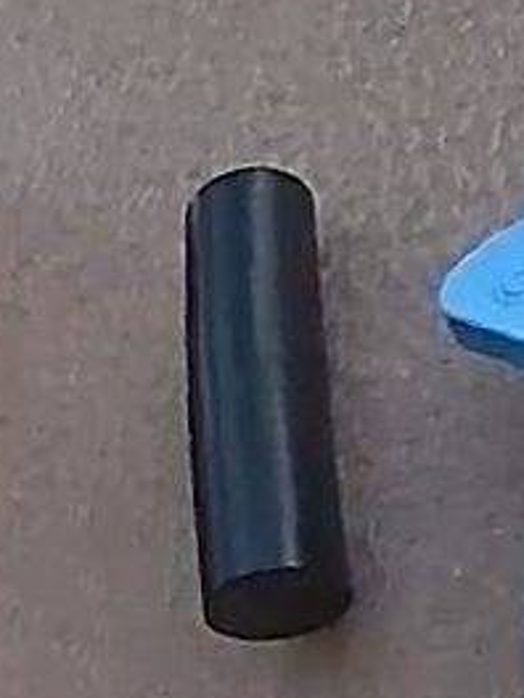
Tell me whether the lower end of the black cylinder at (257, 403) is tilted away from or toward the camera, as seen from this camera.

toward

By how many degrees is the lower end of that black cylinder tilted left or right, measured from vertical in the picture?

right by 4 degrees

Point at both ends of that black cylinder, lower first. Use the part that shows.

(279, 639) and (250, 167)

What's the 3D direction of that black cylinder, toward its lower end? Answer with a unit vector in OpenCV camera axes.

(0.07, 0.83, -0.56)

